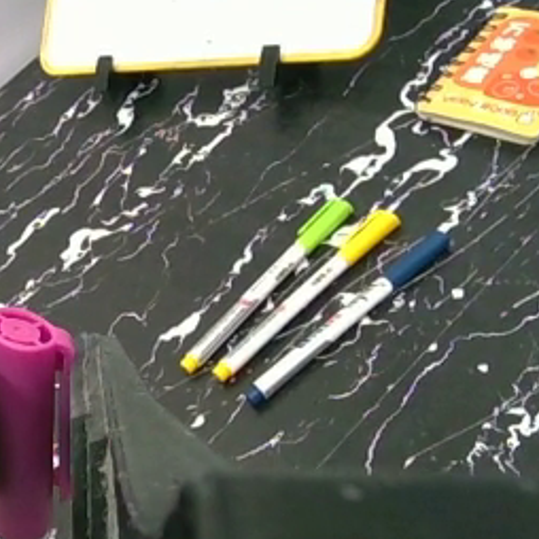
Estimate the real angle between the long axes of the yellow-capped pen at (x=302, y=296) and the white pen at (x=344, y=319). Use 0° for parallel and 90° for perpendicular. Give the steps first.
Ends: left (x=216, y=377); right (x=392, y=212)
Axis, right to left (right, down, forward): x=-0.70, y=0.65, z=-0.30
Other ends: right (x=448, y=235); left (x=246, y=399)
Other axis, left to right: x=0.75, y=-0.61, z=0.27
Result: 5°.
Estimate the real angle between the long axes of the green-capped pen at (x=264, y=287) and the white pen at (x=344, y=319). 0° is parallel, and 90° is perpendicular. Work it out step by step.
Ends: upper (x=345, y=201); lower (x=185, y=370)
Axis, lower to upper (right, down, forward): x=0.64, y=-0.69, z=0.35
Other ends: right (x=448, y=235); left (x=246, y=399)
Other axis, left to right: x=0.75, y=-0.61, z=0.27
Result: 9°.
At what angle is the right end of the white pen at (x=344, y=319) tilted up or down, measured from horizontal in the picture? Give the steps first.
Ends: right (x=448, y=235); left (x=246, y=399)
Result: Up by 39°.
